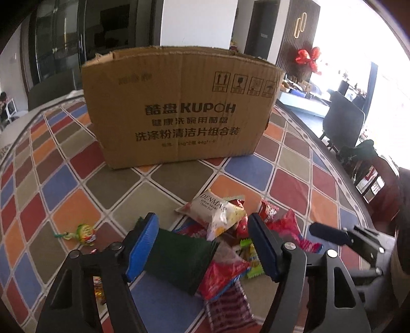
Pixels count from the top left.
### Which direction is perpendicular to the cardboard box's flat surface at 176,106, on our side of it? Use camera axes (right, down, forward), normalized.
x=0.24, y=0.75, z=-0.61

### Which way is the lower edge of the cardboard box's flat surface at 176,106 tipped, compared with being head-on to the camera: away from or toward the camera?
away

